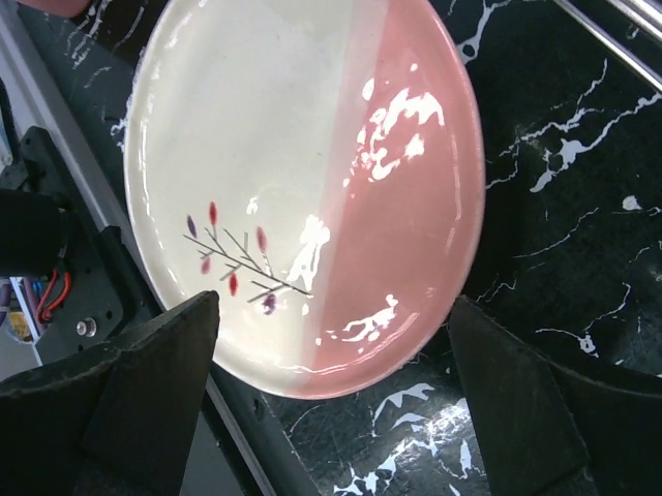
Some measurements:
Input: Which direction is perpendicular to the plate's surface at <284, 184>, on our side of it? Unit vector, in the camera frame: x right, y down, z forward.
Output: x=-0.51, y=0.13, z=-0.85
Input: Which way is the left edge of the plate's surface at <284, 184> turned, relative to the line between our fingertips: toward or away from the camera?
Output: Away.
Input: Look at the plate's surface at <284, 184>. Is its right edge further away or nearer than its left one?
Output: Nearer.
